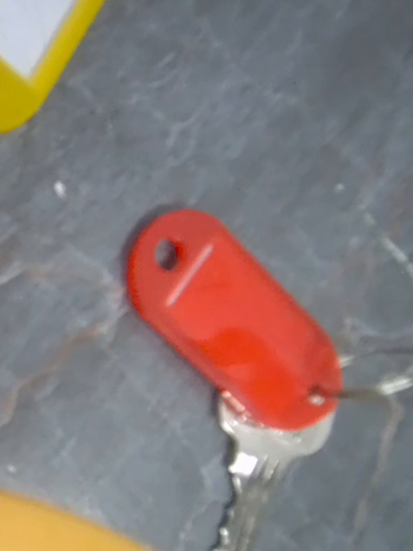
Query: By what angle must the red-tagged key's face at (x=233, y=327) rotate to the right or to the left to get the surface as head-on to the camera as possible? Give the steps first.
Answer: Normal (right, down, forward): [0.67, -0.13, -0.73]
Result: Turn it to the left by 44°.
